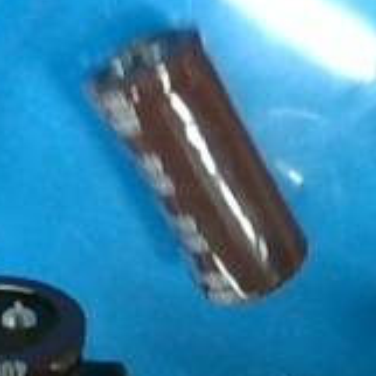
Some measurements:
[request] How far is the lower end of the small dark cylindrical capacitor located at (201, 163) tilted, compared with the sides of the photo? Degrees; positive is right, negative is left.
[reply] 28
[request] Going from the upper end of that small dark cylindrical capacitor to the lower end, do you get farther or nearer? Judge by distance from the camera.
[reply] Farther.
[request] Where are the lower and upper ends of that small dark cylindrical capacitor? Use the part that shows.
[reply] (270, 291) and (135, 40)
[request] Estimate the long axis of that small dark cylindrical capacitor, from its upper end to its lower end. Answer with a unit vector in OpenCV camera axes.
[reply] x=0.44, y=0.81, z=0.40
